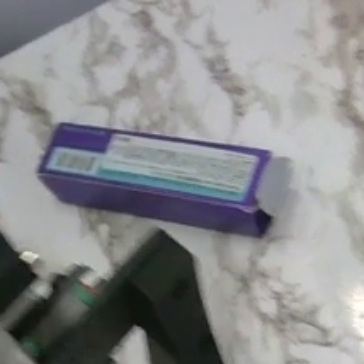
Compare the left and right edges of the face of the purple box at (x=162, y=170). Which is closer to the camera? The right edge
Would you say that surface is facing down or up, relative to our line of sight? Up
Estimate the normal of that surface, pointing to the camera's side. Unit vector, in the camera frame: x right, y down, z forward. x=-0.34, y=-0.53, z=-0.78
